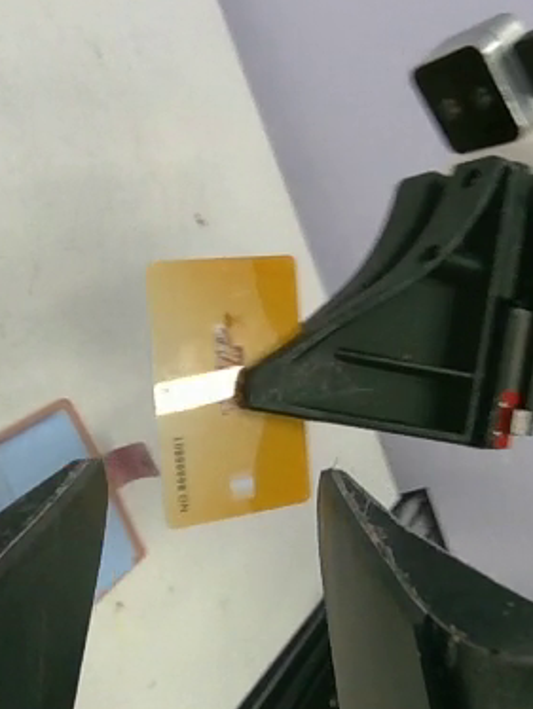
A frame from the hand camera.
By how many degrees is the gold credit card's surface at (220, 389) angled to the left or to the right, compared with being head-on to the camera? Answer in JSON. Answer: {"direction": "right", "degrees": 24}
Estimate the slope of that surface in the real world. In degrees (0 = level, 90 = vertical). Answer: 36°
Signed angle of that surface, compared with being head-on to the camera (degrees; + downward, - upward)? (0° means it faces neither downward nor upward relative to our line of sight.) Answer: 4
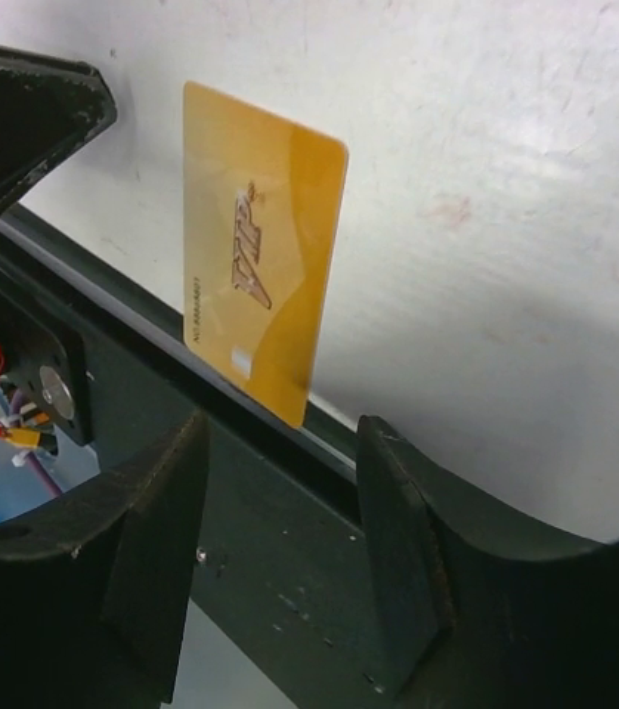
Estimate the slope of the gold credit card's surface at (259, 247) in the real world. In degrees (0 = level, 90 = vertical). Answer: 0°
